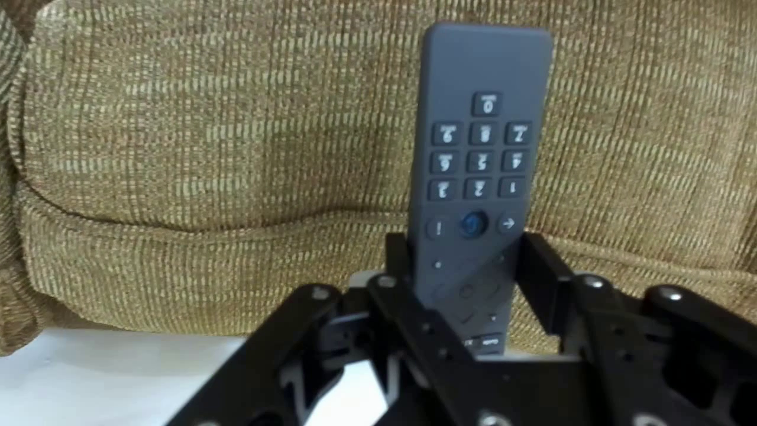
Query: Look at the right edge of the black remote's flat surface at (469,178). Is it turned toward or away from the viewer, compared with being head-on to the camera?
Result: away
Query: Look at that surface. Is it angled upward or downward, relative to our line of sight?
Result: down
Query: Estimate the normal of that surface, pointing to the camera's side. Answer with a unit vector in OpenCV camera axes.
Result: x=0.19, y=0.29, z=-0.94
